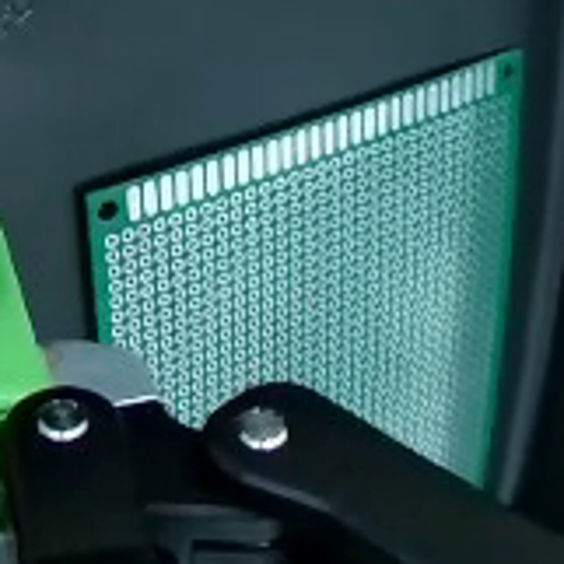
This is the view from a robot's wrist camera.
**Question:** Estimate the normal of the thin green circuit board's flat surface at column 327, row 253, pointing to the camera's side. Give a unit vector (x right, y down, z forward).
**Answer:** x=0.50, y=0.46, z=-0.73

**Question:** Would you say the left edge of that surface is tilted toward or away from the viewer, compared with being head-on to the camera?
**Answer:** toward

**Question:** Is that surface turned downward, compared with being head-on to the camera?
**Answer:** yes

